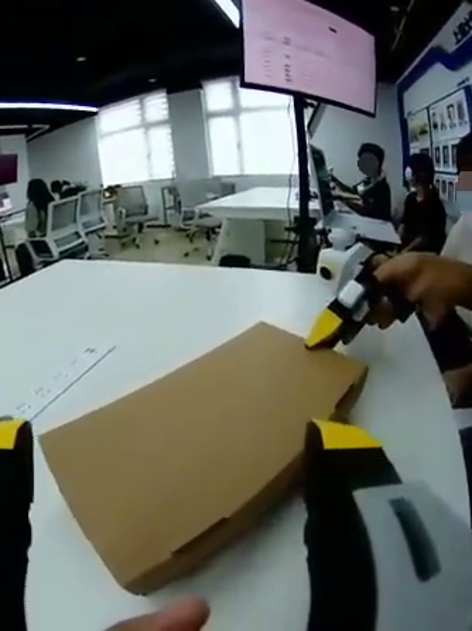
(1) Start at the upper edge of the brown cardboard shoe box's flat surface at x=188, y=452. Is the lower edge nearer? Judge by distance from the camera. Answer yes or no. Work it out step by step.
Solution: Normal (right, down, forward): [0.00, -0.88, -0.48]
Result: yes
